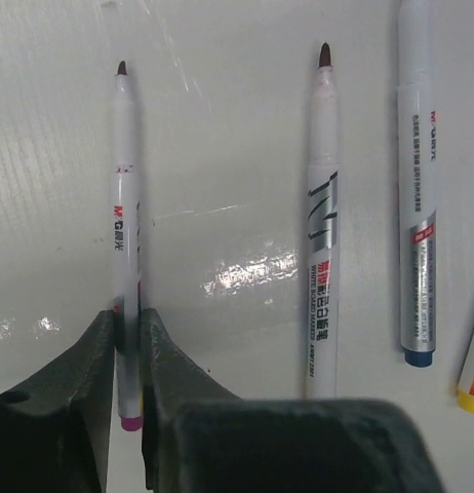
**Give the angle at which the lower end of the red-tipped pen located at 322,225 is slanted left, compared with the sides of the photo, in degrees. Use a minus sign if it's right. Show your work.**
Ends: lower 321,399; upper 322,44
Result: 0

